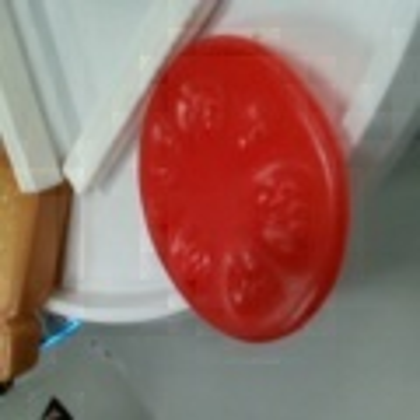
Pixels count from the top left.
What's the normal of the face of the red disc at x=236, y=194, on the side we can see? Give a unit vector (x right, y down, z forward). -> [-0.74, 0.12, -0.67]
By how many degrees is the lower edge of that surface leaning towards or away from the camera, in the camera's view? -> Away by 8°
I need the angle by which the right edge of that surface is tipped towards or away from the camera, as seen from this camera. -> Towards by 45°
